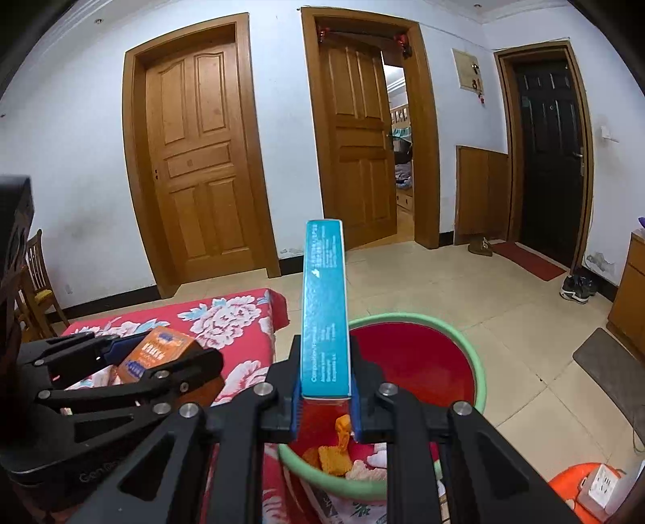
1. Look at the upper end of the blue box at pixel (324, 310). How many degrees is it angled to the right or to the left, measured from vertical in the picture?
0°
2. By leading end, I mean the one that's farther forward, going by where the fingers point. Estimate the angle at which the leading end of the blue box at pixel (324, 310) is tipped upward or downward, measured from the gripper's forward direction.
44° upward
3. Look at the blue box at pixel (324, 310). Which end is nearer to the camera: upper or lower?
The lower end
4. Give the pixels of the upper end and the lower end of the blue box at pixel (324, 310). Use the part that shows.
(324, 219) and (325, 400)
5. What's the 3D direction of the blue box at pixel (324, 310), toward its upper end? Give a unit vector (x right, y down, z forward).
(0.00, -0.81, 0.58)
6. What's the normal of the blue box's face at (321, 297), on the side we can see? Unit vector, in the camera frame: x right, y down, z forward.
(-0.02, -0.58, -0.82)
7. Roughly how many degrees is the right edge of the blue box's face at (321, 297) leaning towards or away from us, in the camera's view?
2° towards us
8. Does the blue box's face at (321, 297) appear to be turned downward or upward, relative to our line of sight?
Upward
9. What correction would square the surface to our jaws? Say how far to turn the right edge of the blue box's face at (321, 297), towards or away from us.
Turn it 1° away from us
